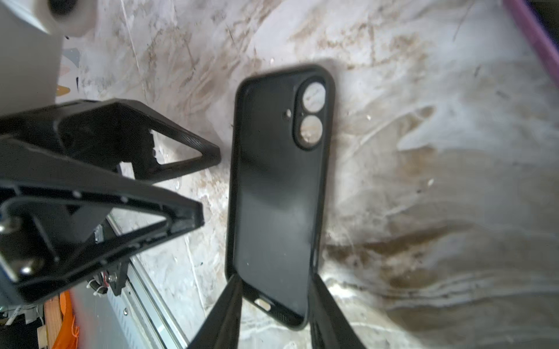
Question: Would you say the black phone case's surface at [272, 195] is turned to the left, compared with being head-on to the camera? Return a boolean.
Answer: True

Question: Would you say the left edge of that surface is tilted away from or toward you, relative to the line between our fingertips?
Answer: Away.

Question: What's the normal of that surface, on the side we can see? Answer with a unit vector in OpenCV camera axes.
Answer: x=-0.54, y=0.05, z=-0.84

